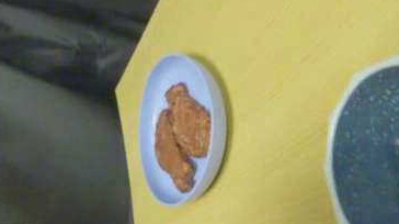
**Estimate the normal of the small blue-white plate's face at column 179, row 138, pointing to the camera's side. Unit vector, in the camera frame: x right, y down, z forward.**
x=-0.85, y=-0.16, z=-0.50

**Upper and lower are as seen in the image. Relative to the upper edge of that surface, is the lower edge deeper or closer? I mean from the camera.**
Closer

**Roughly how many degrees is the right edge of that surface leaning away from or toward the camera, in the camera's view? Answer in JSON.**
{"direction": "toward", "degrees": 62}

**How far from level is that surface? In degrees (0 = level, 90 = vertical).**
3°

